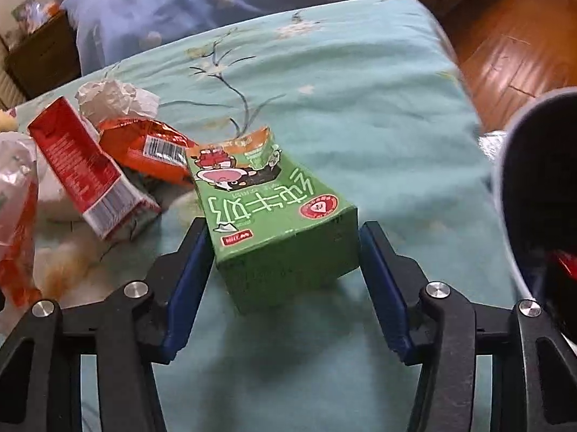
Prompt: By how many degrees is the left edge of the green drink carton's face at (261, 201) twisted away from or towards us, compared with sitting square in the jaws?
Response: away from us by 9°

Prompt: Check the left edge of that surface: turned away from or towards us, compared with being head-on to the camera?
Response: away from us

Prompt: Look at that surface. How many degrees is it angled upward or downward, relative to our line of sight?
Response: upward by 52°

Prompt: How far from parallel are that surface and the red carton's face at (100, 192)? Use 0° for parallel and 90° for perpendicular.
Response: 41°

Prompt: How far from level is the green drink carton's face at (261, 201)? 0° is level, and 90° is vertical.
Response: 19°

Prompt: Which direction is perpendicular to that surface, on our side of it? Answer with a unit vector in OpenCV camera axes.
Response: x=-0.14, y=-0.75, z=-0.65

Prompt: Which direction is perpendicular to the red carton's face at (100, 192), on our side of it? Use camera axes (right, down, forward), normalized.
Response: x=0.10, y=-0.17, z=-0.98

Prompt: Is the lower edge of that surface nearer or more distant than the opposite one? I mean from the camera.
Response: nearer

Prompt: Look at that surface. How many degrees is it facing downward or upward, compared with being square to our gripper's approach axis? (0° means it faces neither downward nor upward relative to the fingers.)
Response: upward by 38°

